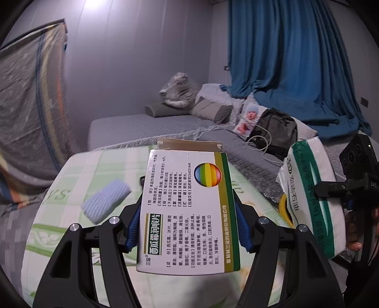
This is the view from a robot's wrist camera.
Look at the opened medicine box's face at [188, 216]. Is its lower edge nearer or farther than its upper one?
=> Nearer.
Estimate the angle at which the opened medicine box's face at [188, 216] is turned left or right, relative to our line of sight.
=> 4° right.
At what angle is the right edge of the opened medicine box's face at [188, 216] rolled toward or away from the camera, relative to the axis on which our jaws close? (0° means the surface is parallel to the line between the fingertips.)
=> 3° away.
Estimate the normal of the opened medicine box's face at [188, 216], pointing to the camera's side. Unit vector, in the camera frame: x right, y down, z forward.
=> (0.07, -0.59, -0.80)
